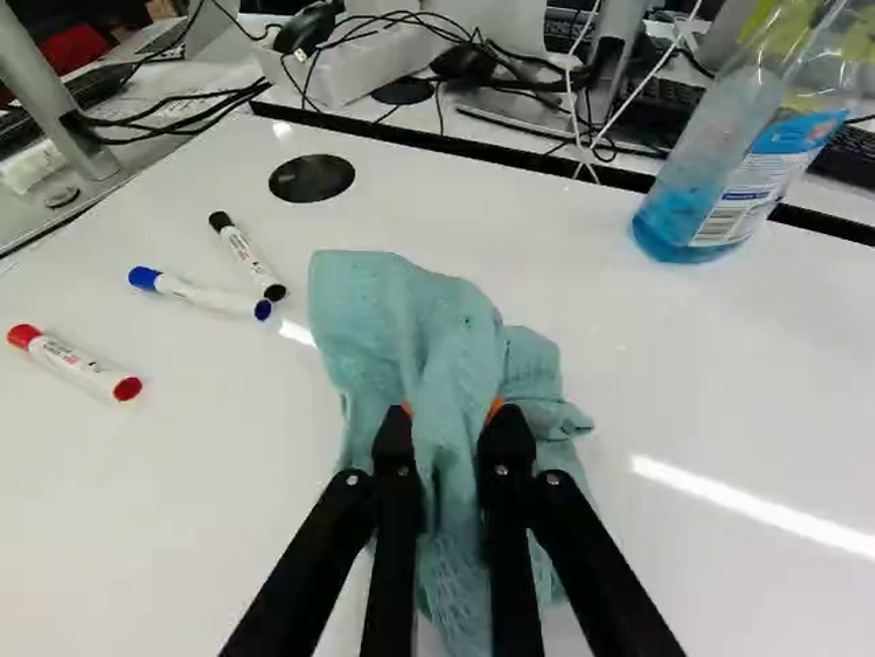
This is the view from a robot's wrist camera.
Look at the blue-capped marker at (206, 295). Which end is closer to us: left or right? the right end
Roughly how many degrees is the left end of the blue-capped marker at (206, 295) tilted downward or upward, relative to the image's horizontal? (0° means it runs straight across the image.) upward by 15°
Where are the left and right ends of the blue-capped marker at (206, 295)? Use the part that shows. (128, 275) and (270, 312)
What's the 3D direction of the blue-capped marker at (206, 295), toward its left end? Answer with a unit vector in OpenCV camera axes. (-0.95, -0.23, 0.20)
